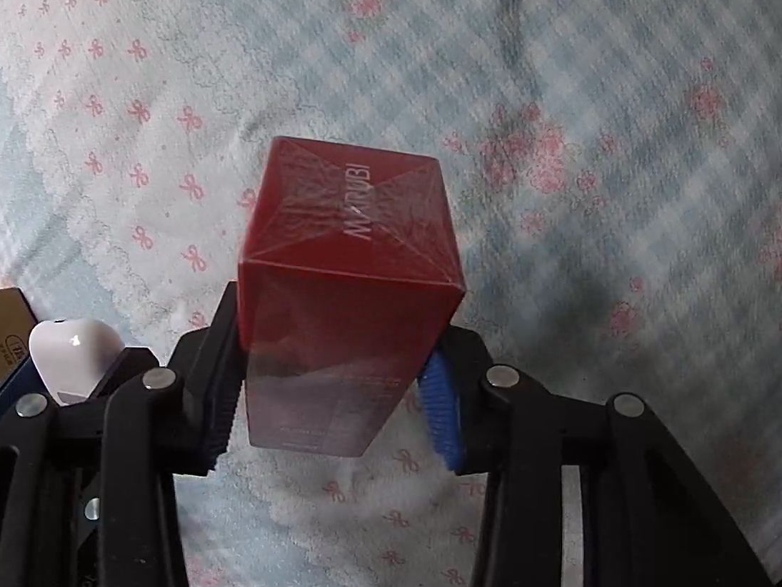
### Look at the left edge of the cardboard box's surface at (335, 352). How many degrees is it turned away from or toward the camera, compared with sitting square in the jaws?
5° away from the camera

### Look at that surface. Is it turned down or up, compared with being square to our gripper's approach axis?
Down

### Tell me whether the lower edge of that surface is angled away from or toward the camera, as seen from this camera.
Away from the camera

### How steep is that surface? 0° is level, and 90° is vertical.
37°

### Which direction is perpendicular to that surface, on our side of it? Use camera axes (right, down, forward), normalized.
(0.03, 0.77, -0.64)

